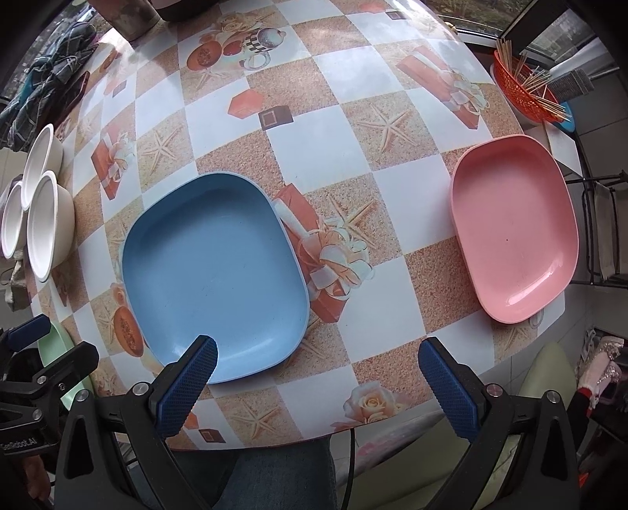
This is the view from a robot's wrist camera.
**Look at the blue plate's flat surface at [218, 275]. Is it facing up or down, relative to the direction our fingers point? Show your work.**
Normal (right, down, forward): (-0.03, 0.01, -1.00)
Fingers: (0.01, -0.21, 0.98)
Result: Up

